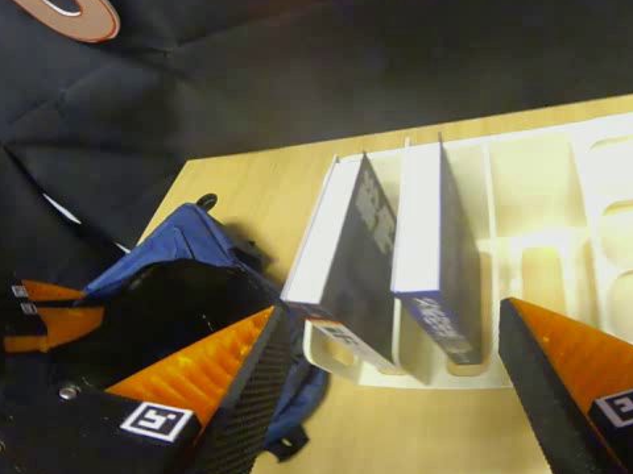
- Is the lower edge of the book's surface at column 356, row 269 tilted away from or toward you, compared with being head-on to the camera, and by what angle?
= Toward by 1 degree.
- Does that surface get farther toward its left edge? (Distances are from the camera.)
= No.
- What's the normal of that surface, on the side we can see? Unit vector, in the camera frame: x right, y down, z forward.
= x=0.84, y=-0.04, z=-0.54
